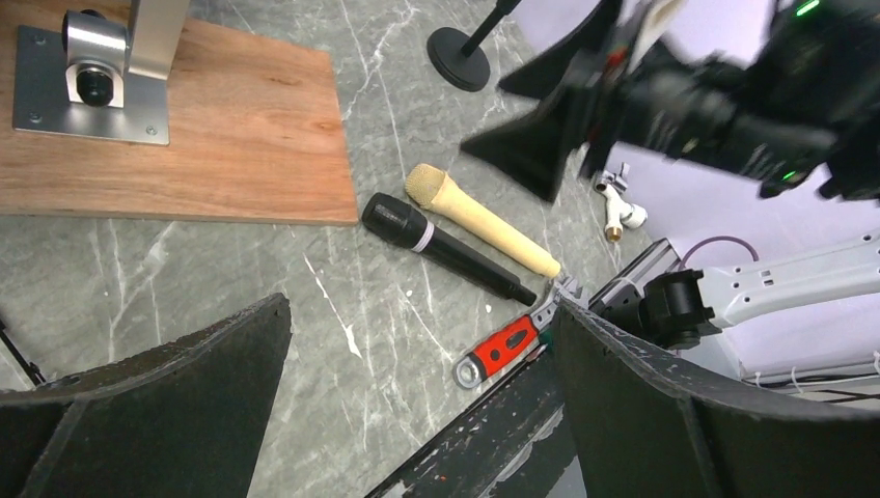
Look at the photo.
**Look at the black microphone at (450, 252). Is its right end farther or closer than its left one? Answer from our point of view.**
Farther

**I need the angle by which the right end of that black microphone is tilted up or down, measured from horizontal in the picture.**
Down by 30 deg

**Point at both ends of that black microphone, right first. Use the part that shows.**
(534, 301) and (367, 204)

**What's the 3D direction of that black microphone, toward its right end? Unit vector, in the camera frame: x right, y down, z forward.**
x=0.79, y=0.46, z=0.40

